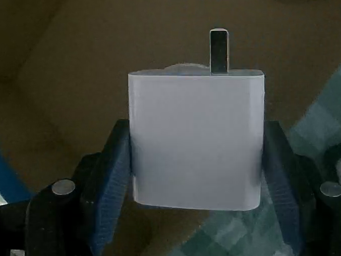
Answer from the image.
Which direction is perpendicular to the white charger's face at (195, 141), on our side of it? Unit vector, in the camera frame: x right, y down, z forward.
(-0.18, 0.20, -0.96)
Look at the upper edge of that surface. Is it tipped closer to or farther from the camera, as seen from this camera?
closer
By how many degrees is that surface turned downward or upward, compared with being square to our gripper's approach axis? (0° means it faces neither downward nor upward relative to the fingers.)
up by 17 deg
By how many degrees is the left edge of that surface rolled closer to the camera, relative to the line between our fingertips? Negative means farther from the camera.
-5
